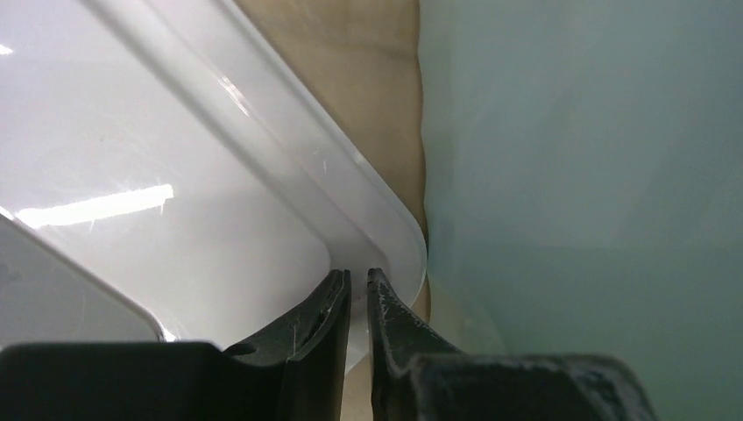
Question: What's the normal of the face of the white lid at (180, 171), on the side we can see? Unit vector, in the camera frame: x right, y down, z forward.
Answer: (0.26, 0.28, -0.92)

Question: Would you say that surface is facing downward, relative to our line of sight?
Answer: yes

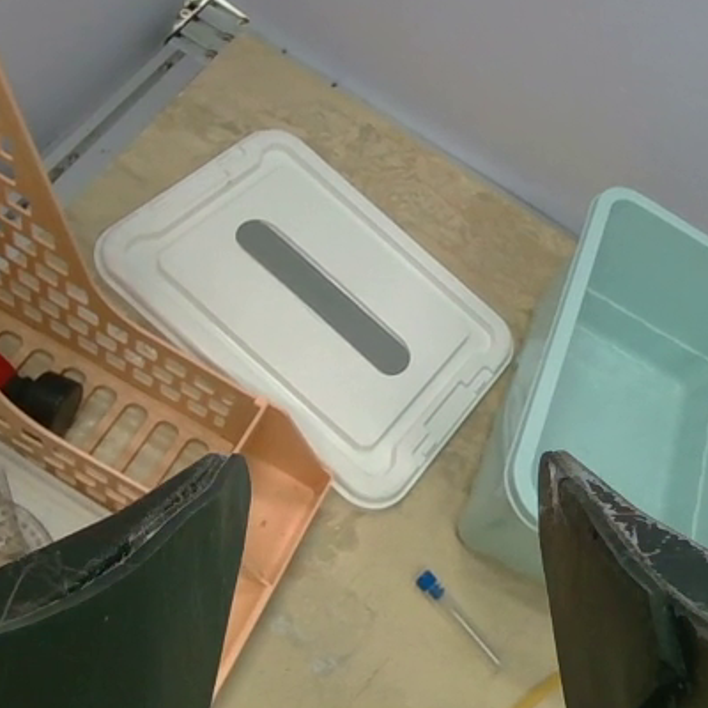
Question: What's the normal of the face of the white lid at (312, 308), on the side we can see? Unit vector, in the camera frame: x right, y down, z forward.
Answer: (0.30, -0.43, -0.85)

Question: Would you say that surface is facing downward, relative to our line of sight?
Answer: no

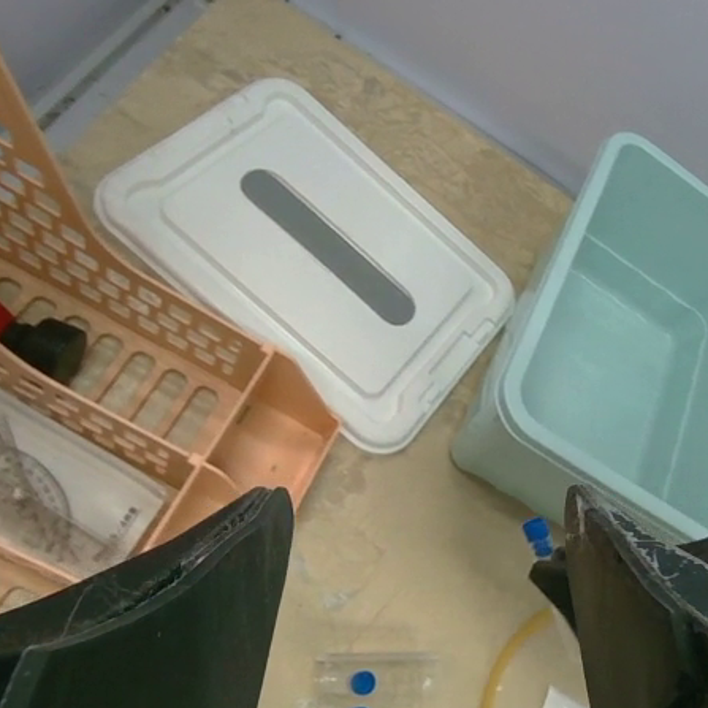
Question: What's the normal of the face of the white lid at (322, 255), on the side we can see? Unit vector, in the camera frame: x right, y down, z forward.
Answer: (0.29, -0.39, -0.87)

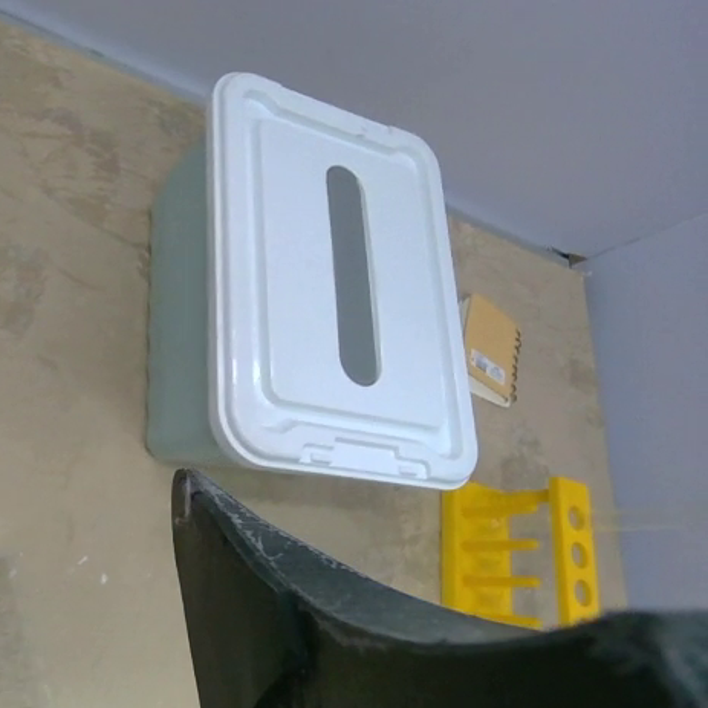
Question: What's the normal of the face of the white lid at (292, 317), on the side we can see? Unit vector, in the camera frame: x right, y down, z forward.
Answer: (0.69, -0.27, -0.67)

